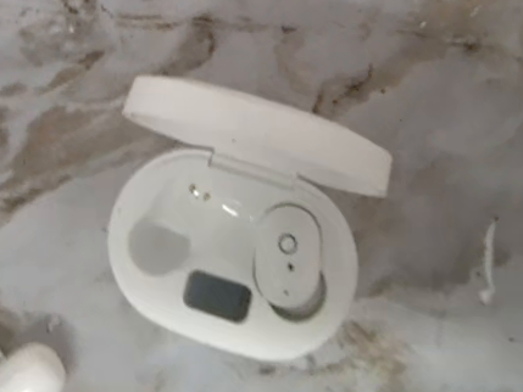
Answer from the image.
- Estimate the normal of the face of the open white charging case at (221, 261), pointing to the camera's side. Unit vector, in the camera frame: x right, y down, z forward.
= [-0.10, -0.02, -0.99]
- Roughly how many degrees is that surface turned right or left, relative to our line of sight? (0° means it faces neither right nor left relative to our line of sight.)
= left by 9 deg
